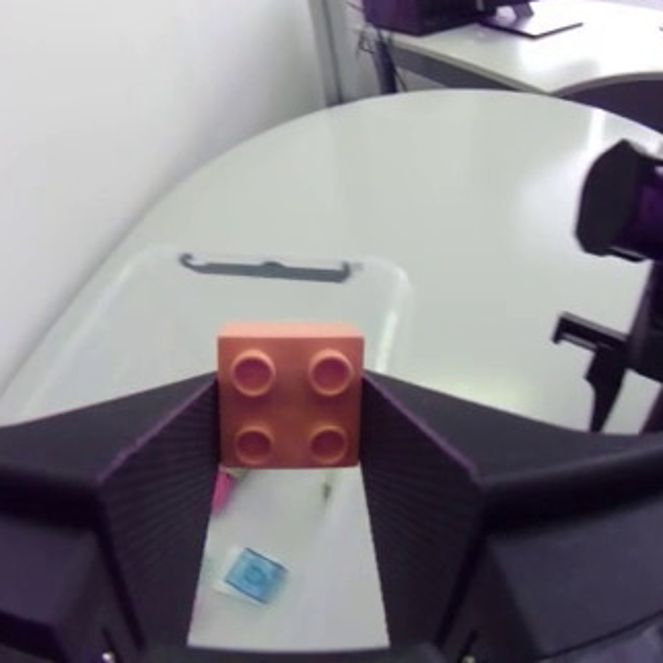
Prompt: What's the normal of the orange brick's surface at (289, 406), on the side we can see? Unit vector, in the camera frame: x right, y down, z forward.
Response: [0.10, 0.11, -0.99]

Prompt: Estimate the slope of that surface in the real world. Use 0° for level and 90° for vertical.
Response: 48 degrees.

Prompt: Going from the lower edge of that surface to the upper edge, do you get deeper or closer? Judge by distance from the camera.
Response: Closer.

